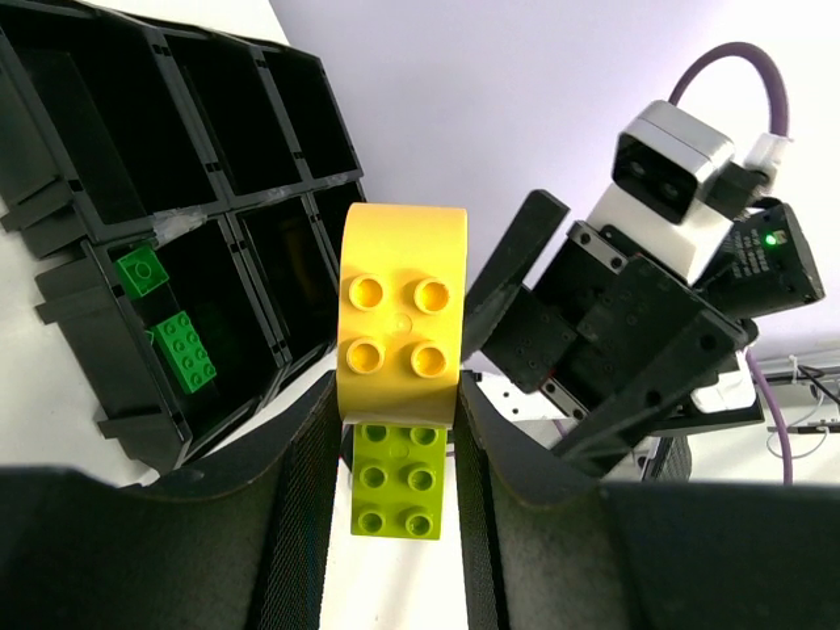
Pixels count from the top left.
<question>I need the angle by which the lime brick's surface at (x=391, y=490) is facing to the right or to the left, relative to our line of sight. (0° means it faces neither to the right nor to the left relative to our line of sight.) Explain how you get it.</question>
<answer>Normal (right, down, forward): (0.07, 0.15, -0.99)
Result: 1 degree to the right</answer>
